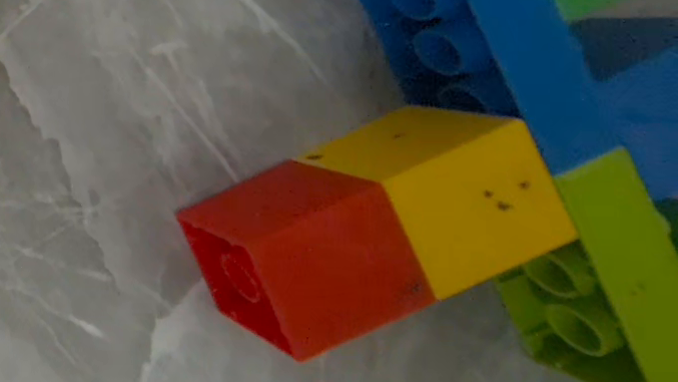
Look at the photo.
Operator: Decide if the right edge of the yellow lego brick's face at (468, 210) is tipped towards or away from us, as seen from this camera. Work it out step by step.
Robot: Normal (right, down, forward): [0.61, 0.15, -0.78]
Result: Away from us
